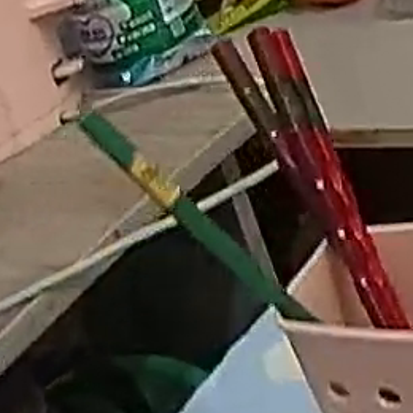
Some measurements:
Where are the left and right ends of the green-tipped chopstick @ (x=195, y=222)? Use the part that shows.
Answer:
(x=83, y=114) and (x=310, y=327)
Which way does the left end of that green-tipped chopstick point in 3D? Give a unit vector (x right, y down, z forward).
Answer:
x=-0.69, y=-0.63, z=-0.35
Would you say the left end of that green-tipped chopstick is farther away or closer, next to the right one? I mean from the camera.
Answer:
Closer
